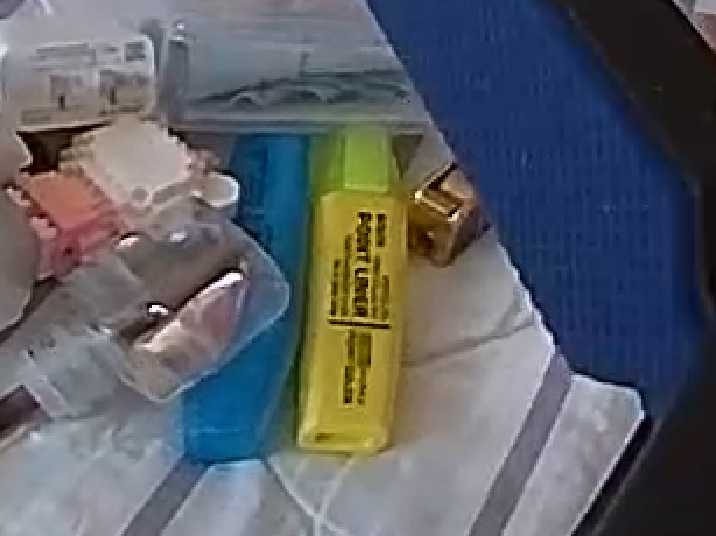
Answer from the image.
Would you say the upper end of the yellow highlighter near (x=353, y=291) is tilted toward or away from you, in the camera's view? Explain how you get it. Ends: upper (x=359, y=126); lower (x=341, y=454)
Axis, lower to upper (right, down, forward): x=-0.01, y=-0.76, z=0.65
Result: away from me
